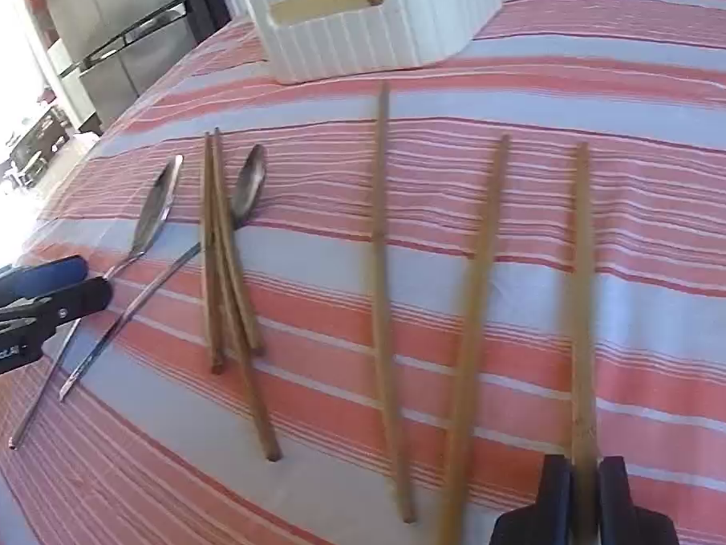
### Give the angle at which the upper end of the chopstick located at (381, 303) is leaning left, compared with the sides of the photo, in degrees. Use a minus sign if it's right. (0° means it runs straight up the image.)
3

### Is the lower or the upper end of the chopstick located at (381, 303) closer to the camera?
lower

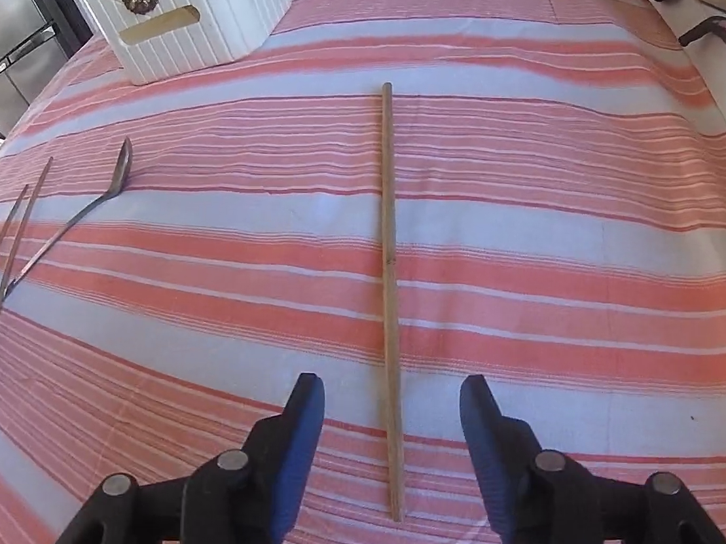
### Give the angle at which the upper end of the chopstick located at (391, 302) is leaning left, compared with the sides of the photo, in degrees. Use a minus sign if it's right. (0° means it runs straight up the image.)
2

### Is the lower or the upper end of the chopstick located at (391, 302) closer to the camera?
lower

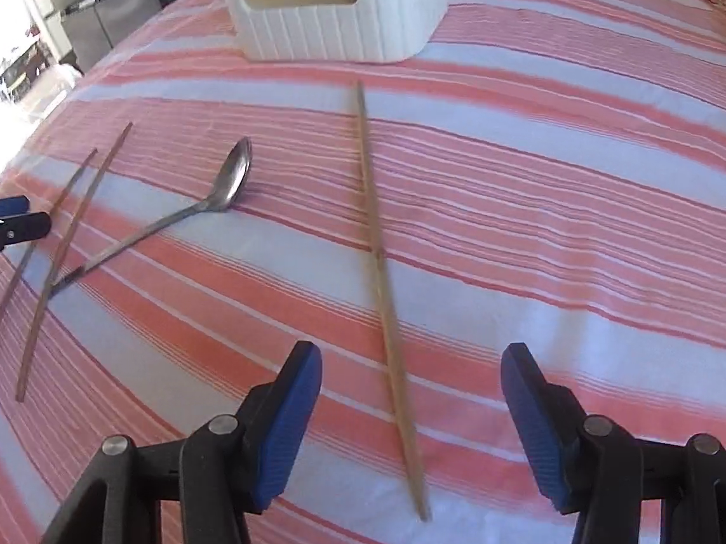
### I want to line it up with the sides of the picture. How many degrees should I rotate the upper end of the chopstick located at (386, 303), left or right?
turn it 9 deg right

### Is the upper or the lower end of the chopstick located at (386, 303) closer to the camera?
lower

